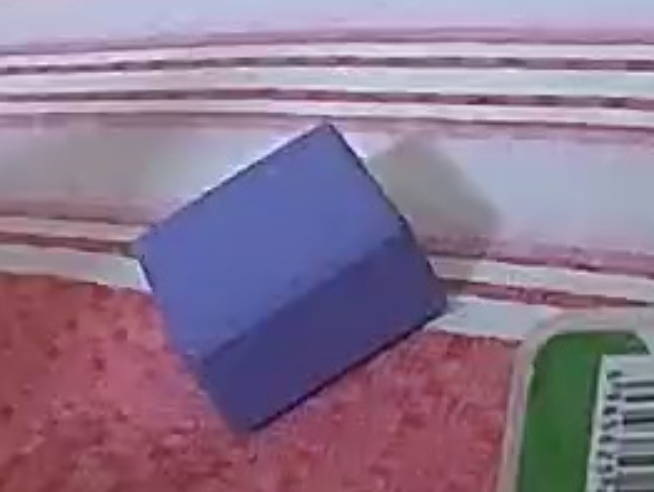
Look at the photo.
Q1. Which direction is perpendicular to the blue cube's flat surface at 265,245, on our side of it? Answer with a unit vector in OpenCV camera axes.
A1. (-0.42, -0.71, -0.57)

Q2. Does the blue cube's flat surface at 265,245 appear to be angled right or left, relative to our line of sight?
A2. Left

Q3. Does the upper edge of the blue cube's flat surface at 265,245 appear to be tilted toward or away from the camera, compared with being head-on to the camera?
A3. Away

